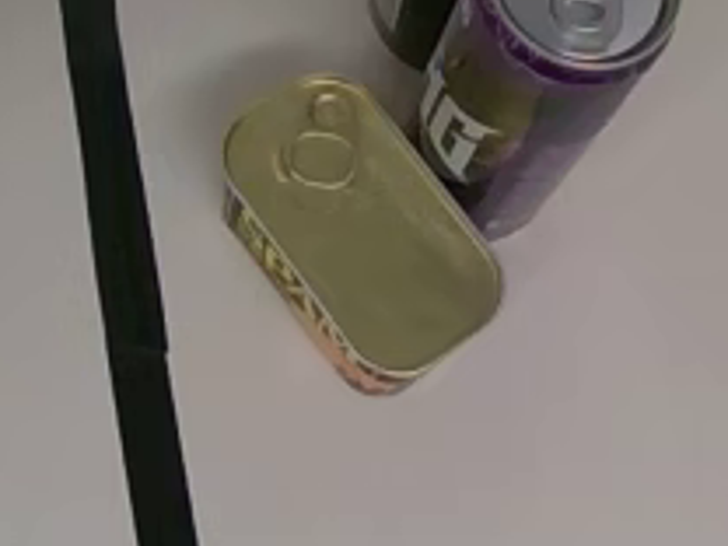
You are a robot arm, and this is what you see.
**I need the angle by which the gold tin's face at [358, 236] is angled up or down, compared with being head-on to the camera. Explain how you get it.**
Normal (right, down, forward): [0.08, -0.26, -0.96]
Result: 16° up

